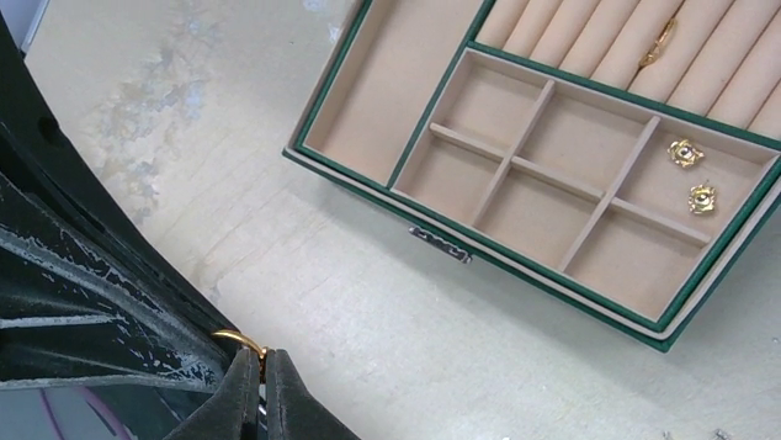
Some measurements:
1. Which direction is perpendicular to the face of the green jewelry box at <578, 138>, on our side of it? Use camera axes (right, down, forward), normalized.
(-0.32, -0.13, -0.94)
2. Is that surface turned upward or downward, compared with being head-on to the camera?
up
